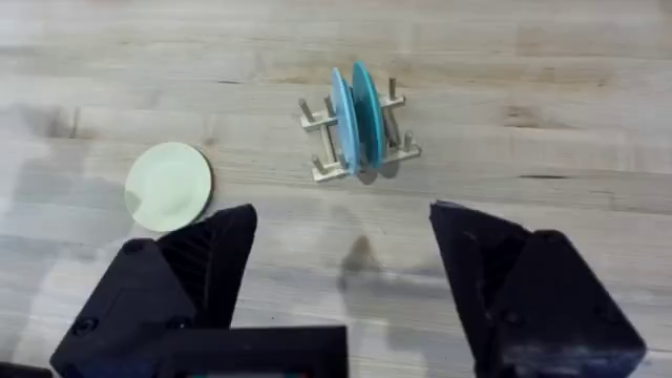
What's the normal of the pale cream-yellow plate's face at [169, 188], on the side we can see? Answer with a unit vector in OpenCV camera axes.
x=-0.15, y=-0.19, z=-0.97

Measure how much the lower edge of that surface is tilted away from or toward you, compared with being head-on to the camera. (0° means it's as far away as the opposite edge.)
13° toward

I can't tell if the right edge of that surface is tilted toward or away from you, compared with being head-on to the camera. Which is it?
Toward

